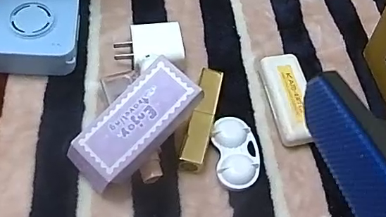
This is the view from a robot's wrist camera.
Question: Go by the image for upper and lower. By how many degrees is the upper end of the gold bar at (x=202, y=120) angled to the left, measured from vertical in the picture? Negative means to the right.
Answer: -16

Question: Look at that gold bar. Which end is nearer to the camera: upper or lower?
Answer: lower

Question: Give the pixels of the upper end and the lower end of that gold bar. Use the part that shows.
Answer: (x=216, y=70) and (x=187, y=171)

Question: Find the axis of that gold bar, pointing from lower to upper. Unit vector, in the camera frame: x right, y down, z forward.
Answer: [0.24, -0.80, 0.55]

